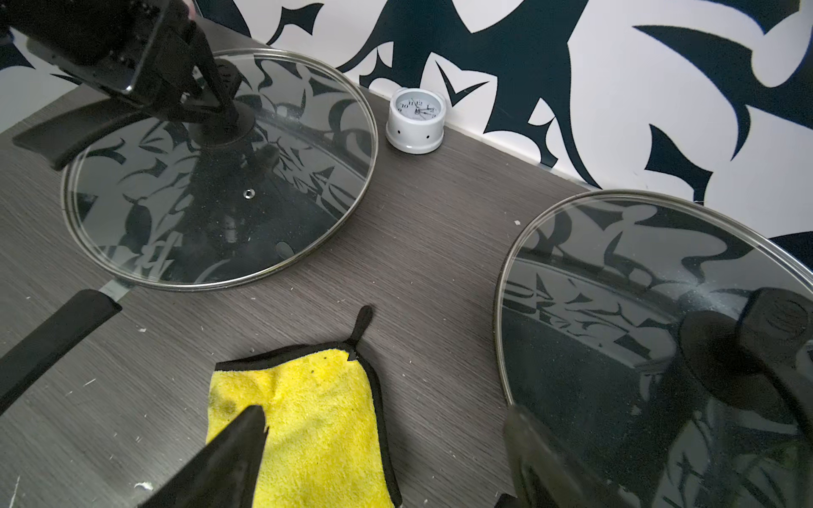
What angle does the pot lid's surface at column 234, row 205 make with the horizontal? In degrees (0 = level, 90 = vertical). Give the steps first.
Normal (right, down, forward): [0.09, -0.43, -0.90]
Up: [0.07, -0.49, -0.87]
Result: 4 degrees
